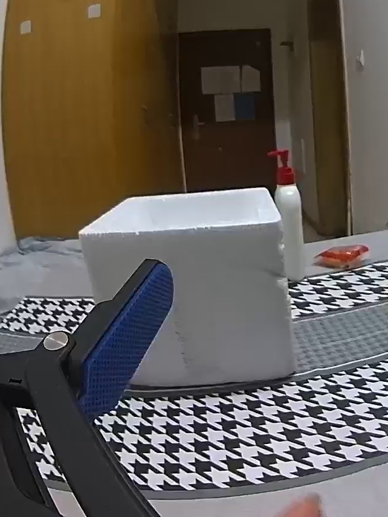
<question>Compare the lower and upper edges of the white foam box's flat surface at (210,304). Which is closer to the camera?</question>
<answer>upper</answer>
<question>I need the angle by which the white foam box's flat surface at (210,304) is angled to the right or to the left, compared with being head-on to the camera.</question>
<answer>left by 3 deg</answer>
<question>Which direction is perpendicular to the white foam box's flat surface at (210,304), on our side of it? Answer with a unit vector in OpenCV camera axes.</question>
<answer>(-0.10, 0.34, -0.94)</answer>
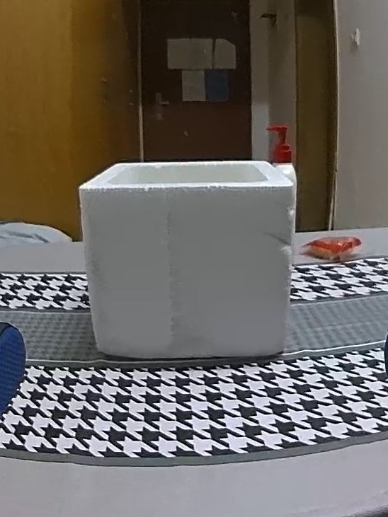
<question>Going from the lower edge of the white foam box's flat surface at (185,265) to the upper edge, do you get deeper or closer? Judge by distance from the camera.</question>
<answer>closer</answer>
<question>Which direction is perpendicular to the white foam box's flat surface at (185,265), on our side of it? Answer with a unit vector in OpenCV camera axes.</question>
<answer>(-0.01, 0.33, -0.95)</answer>
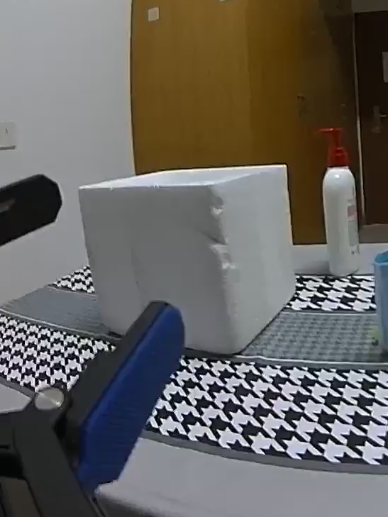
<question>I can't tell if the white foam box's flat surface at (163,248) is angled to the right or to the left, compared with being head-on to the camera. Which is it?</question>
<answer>left</answer>
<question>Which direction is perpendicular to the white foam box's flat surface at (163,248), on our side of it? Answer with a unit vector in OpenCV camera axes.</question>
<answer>(-0.53, 0.28, -0.80)</answer>
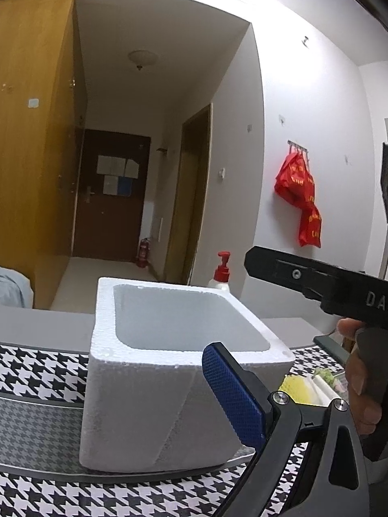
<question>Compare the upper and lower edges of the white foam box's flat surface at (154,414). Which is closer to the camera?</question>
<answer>upper</answer>
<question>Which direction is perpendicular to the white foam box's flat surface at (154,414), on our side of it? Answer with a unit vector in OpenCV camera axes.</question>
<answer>(0.32, 0.24, -0.91)</answer>
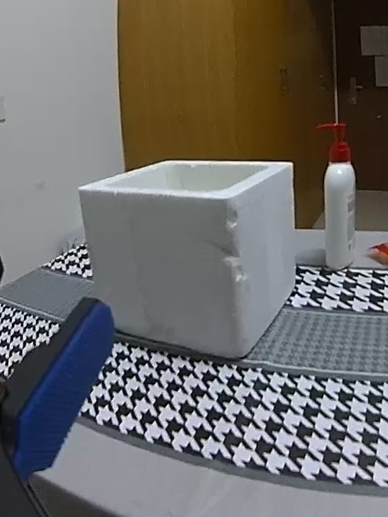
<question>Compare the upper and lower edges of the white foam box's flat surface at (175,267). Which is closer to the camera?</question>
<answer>upper</answer>
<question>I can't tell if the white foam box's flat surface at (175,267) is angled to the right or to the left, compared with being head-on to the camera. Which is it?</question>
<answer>left</answer>
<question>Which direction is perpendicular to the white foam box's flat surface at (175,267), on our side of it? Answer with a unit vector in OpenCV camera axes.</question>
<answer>(-0.49, 0.37, -0.79)</answer>
